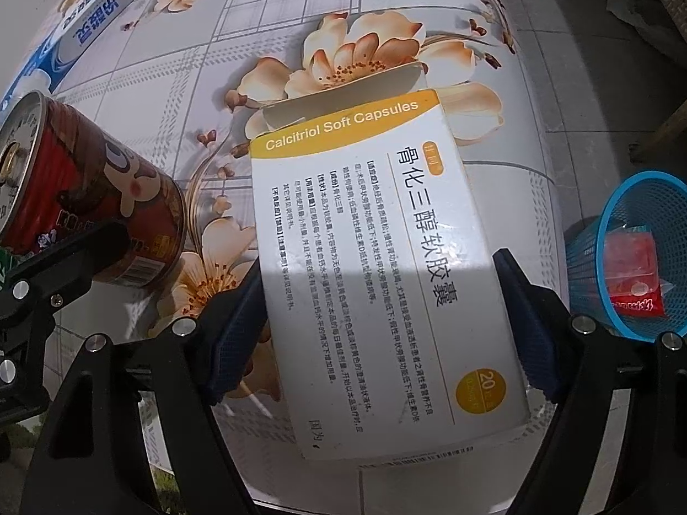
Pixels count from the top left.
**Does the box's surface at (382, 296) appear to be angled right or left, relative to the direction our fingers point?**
left

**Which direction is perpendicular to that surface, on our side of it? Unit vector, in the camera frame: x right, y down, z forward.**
(-0.21, -0.15, -0.97)

